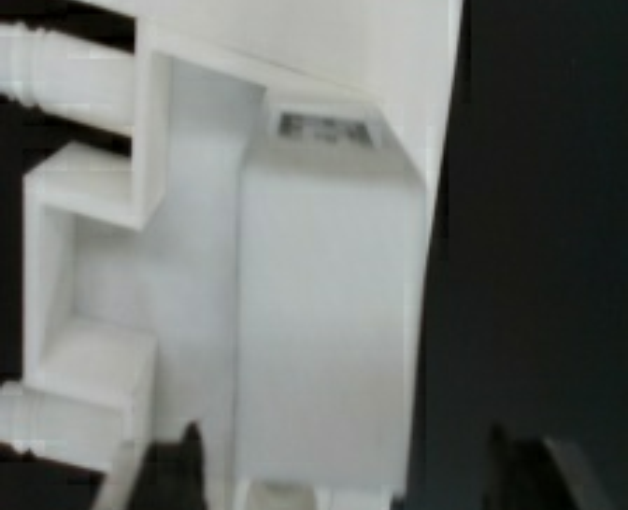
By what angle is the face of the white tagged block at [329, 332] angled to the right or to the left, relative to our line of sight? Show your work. Normal (right, down, forward): [0.01, 0.31, -0.95]
Result: right by 3°
